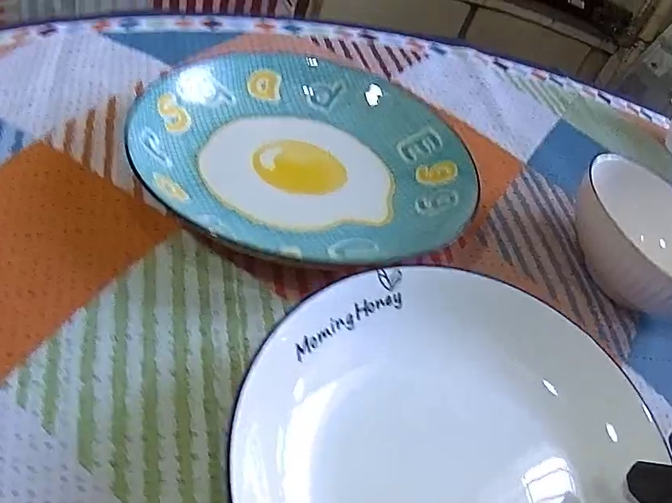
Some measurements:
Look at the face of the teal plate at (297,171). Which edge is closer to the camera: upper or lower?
the lower edge
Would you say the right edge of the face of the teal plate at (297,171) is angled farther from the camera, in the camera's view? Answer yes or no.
yes
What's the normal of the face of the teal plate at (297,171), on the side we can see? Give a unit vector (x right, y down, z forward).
[0.24, -0.67, -0.71]
